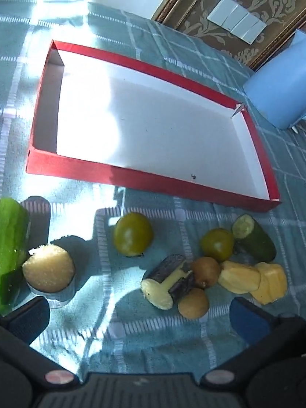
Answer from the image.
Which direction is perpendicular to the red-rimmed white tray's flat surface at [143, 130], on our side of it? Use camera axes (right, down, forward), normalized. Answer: [0.49, -0.44, -0.75]
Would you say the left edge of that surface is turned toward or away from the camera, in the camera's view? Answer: toward
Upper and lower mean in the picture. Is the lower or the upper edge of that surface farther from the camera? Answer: upper
